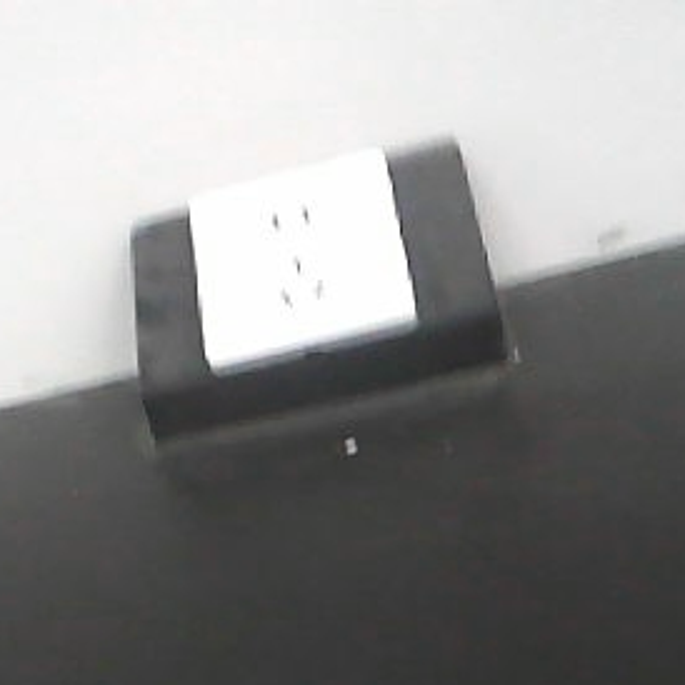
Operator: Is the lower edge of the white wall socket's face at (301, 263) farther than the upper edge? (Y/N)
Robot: N
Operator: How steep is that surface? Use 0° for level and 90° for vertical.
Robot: 31°.
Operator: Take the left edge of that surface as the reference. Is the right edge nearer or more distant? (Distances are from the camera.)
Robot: Nearer.
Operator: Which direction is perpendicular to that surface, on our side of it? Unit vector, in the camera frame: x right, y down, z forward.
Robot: x=-0.20, y=-0.57, z=-0.80
